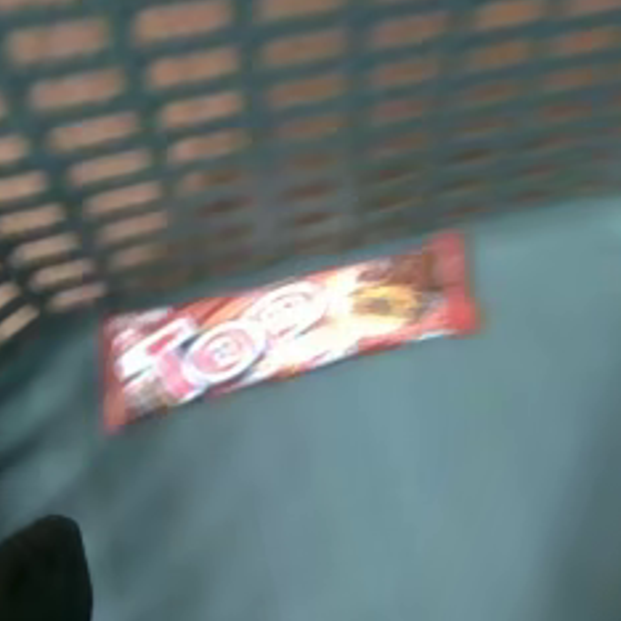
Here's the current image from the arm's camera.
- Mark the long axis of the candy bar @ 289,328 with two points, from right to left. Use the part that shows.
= 472,277 and 92,382
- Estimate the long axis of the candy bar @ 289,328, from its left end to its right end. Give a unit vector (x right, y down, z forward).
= [0.96, -0.26, 0.09]
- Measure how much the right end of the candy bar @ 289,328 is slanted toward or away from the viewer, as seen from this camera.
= 4° away
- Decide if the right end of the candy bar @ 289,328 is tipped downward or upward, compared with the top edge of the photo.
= Up
